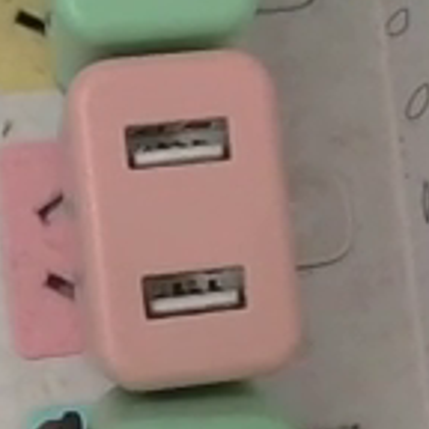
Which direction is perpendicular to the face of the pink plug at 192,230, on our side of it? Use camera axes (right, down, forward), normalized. (0.10, -0.06, -0.99)
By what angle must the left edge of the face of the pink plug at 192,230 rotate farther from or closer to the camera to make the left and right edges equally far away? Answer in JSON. {"turn": "farther", "degrees": 5}
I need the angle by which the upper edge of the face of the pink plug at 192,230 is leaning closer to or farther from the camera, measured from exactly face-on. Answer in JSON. {"direction": "farther", "degrees": 3}
